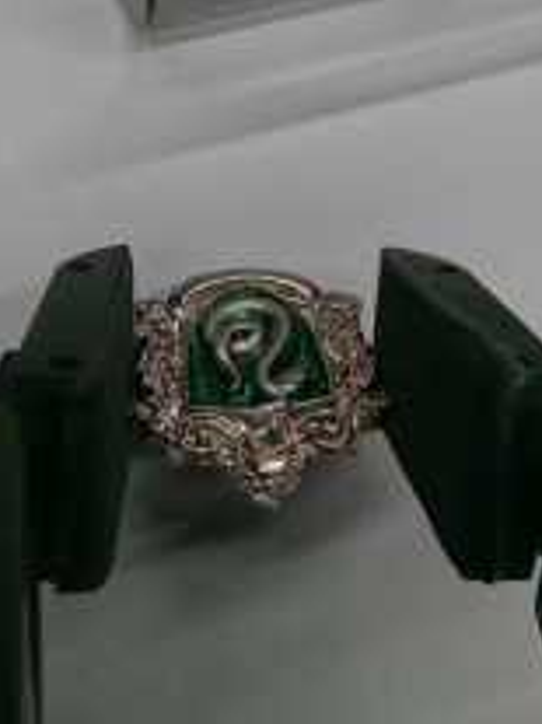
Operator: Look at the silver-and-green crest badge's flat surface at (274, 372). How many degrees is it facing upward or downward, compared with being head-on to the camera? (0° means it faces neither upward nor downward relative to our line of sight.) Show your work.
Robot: Normal (right, down, forward): x=0.16, y=-0.36, z=-0.92
Result: 21° upward.
